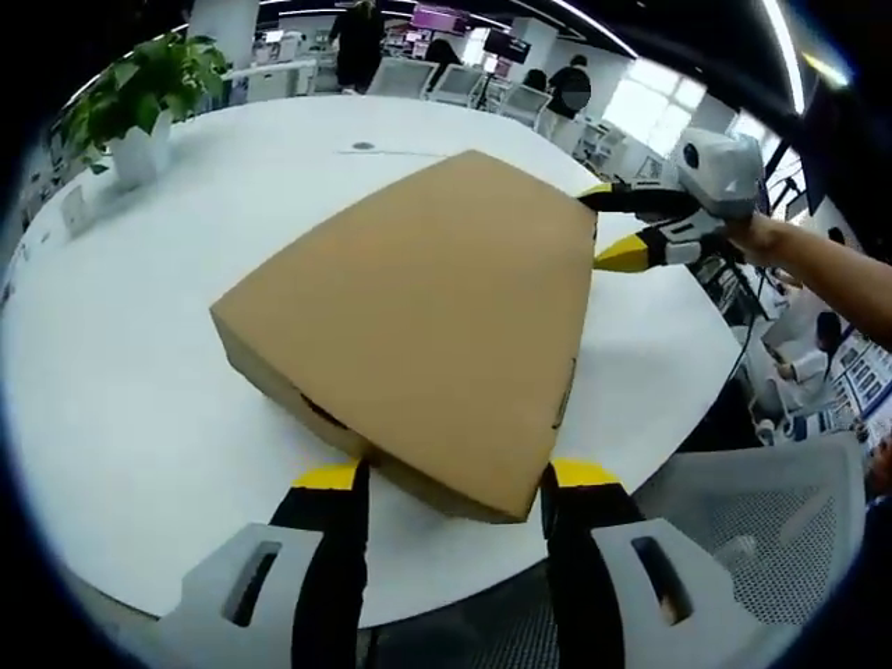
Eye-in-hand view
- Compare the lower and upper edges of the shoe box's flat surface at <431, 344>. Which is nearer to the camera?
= the lower edge
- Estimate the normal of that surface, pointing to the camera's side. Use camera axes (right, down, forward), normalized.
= x=0.24, y=-0.56, z=-0.80
